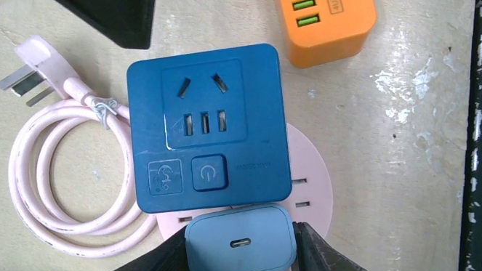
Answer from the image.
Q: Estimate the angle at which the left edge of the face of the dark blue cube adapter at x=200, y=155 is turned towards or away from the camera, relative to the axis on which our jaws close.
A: away by 5°
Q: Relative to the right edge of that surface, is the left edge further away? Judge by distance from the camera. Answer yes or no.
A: yes
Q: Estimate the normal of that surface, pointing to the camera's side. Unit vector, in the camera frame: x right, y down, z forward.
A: [-0.15, -0.15, -0.98]
